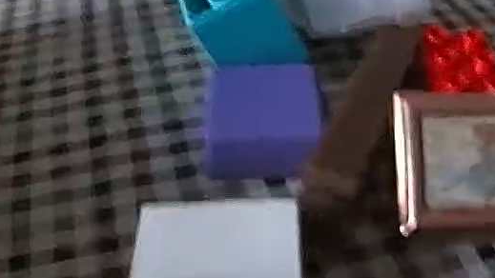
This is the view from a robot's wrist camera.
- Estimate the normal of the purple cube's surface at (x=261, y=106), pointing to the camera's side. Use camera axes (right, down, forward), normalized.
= [-0.03, -0.73, -0.68]
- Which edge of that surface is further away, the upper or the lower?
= upper
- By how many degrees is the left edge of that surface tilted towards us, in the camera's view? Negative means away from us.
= -2
